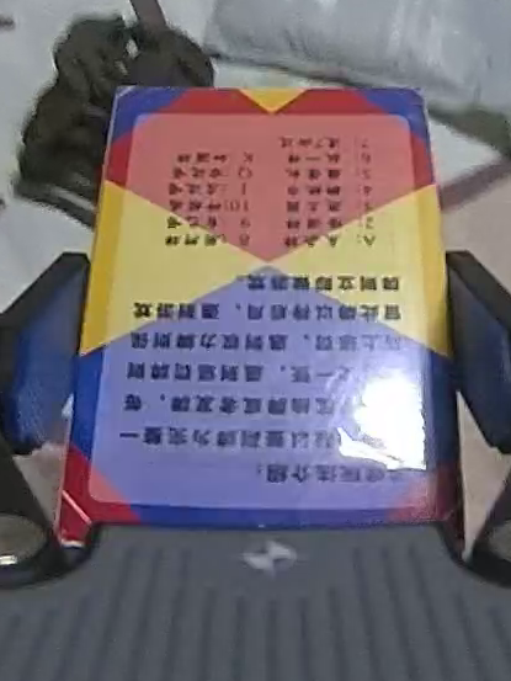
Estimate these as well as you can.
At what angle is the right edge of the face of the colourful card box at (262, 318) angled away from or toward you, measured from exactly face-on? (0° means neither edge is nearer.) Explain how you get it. Normal (right, down, forward): x=-0.03, y=-0.39, z=-0.92
Result: toward me by 2 degrees
